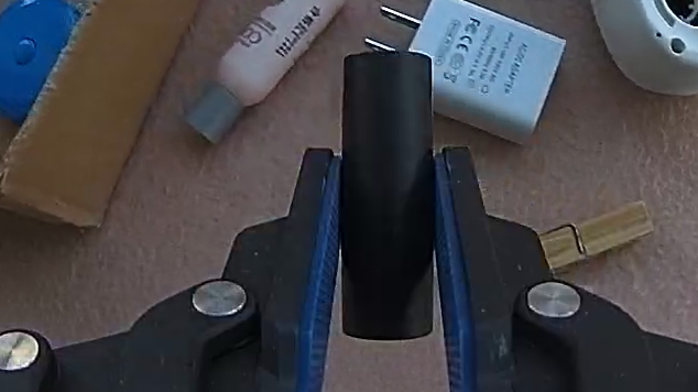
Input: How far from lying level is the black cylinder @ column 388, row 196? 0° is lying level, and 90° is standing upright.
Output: 15°
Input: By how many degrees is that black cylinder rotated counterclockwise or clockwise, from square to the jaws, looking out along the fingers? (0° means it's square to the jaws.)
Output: 2° CW
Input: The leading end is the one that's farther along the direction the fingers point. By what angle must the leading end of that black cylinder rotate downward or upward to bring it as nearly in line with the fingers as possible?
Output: turn it 64° down
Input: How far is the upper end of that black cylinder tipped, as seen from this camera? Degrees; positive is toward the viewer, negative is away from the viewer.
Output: 6
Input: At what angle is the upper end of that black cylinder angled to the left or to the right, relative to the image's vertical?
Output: 2° right
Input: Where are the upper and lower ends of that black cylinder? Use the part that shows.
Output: column 394, row 52 and column 383, row 340
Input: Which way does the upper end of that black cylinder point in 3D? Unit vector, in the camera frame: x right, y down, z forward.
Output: [0.04, -0.99, -0.10]
